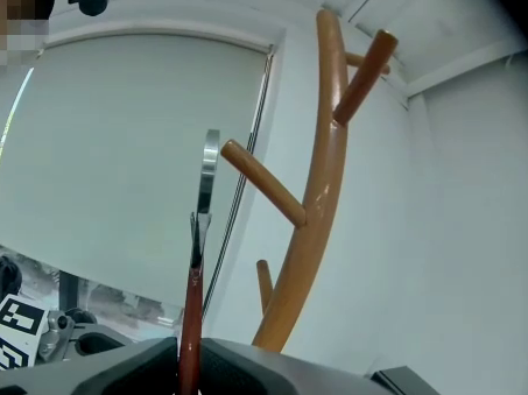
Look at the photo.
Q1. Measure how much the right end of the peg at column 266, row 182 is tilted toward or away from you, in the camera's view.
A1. 5 degrees away from me

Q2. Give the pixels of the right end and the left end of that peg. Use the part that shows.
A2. column 305, row 223 and column 224, row 145

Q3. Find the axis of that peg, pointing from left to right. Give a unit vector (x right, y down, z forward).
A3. x=0.70, y=0.70, z=0.13

